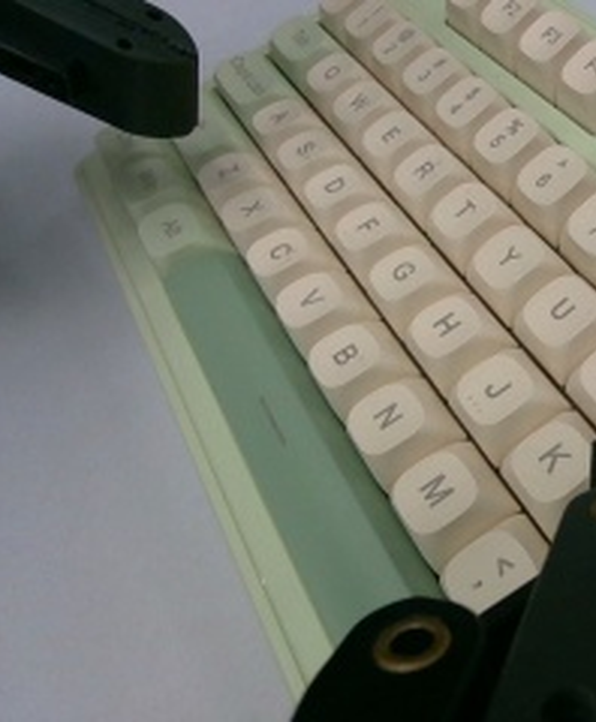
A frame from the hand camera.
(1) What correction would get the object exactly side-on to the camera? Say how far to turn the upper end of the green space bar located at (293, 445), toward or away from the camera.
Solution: Turn it 43 deg toward the camera.
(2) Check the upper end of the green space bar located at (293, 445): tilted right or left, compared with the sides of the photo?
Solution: Left.
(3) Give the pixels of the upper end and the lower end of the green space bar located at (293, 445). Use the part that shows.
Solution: (189, 252) and (391, 625)
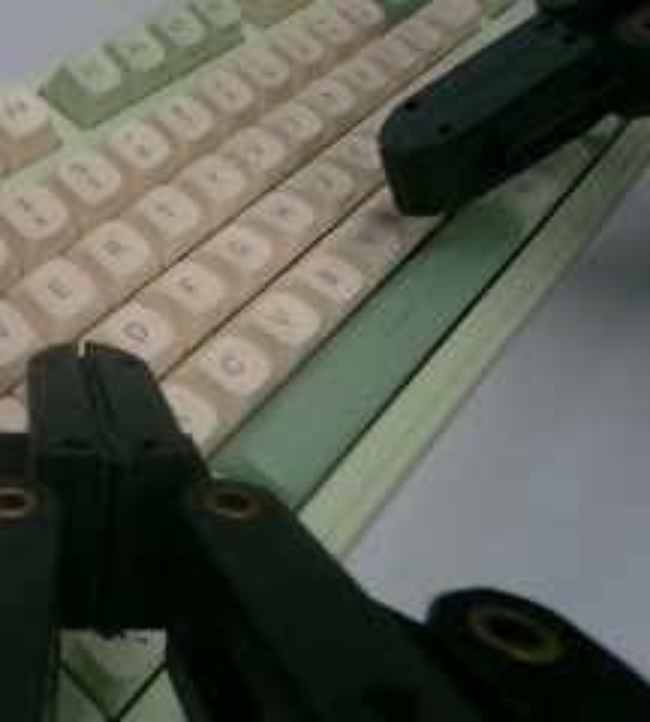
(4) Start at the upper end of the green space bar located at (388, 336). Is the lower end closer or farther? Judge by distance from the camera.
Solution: Closer.
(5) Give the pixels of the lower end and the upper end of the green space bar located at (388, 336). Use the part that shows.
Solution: (238, 492) and (579, 139)
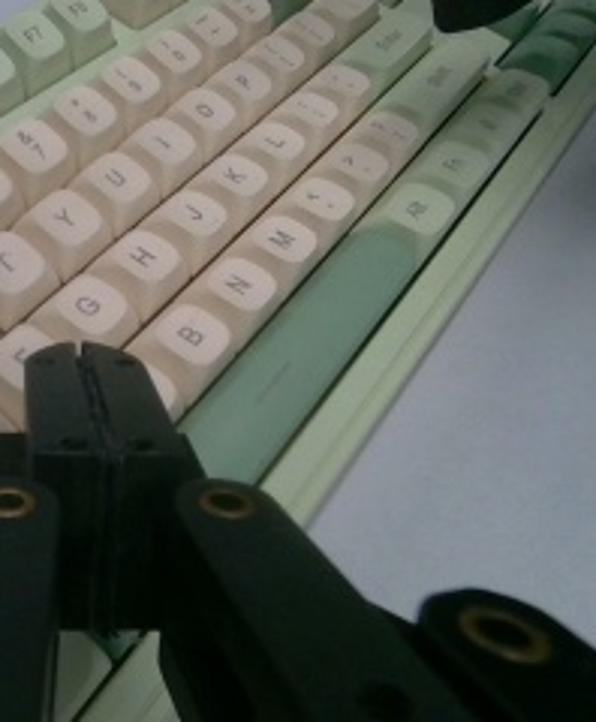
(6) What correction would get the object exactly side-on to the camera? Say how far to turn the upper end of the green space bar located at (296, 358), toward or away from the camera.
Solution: Turn it 45 deg toward the camera.
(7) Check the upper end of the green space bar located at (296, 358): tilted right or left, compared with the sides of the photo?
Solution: Right.
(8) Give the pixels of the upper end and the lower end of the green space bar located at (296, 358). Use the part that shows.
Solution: (394, 232) and (207, 470)
